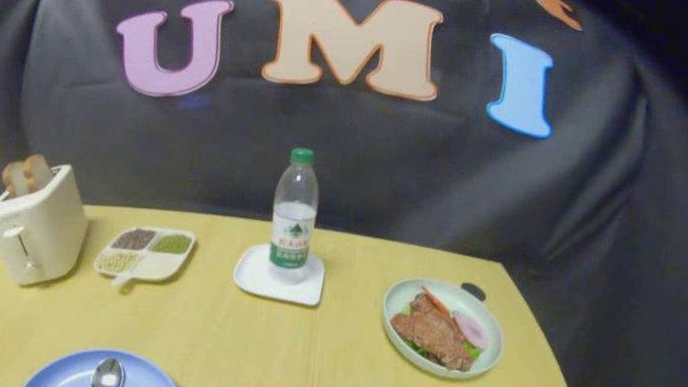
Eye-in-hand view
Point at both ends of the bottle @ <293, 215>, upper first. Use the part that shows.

<302, 148> and <284, 282>

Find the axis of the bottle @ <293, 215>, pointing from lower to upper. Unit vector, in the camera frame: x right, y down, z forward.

x=0.16, y=-0.97, z=-0.17

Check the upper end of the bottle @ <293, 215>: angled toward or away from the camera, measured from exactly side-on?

toward

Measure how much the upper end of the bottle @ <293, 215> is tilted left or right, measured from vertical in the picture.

7° right

